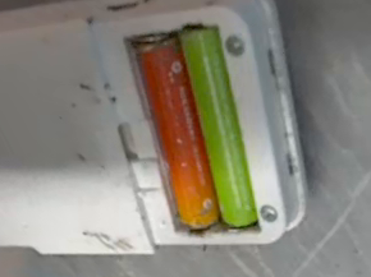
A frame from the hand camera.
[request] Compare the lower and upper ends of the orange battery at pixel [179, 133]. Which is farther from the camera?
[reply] lower
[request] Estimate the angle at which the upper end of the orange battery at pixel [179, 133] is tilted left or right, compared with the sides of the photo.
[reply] left by 12°
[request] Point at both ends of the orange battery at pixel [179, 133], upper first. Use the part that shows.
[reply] [156, 31] and [200, 230]
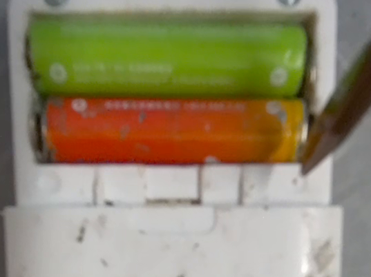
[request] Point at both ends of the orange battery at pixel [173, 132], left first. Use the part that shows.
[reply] [40, 134] and [304, 129]
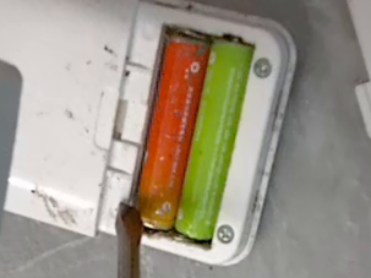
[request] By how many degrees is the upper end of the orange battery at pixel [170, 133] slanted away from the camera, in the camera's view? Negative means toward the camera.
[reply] -5
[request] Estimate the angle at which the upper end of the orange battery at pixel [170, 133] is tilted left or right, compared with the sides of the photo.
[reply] right by 10°
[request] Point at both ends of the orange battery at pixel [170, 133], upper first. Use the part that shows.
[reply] [188, 34] and [153, 228]
